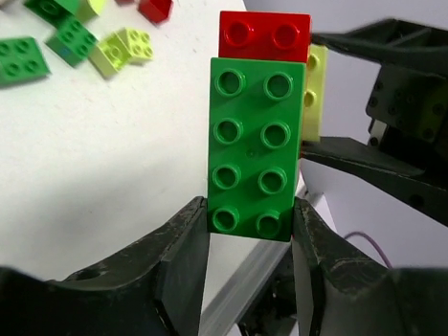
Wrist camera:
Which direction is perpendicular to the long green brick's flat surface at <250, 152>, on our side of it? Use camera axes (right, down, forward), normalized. x=-0.23, y=0.22, z=-0.95
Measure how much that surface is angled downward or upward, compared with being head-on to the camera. Downward by 11°.
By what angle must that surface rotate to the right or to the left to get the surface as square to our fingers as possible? Turn it to the right by 9°.
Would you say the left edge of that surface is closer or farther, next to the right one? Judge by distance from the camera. Farther.
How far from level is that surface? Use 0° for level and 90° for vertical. 70°.
